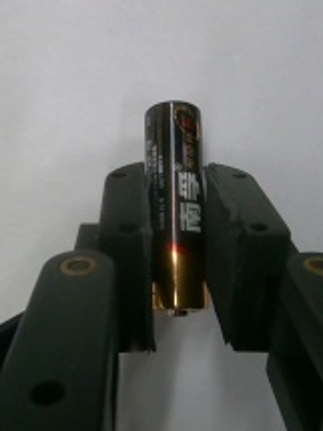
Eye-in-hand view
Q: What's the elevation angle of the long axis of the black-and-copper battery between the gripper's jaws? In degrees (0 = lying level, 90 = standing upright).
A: 8°
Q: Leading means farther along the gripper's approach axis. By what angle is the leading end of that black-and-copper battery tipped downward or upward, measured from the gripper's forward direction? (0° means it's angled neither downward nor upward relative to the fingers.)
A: 56° up
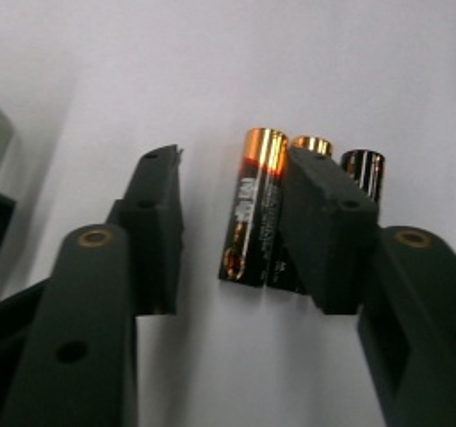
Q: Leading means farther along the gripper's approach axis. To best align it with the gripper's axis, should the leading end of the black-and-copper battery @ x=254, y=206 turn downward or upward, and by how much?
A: turn it 63° down
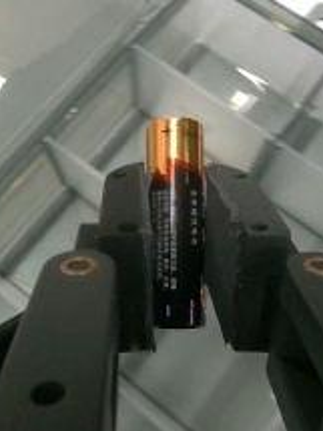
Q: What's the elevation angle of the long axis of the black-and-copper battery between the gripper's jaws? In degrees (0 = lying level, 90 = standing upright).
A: 11°
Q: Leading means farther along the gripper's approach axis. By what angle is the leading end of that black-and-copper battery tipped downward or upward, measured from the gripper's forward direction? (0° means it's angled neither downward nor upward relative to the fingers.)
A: 68° up
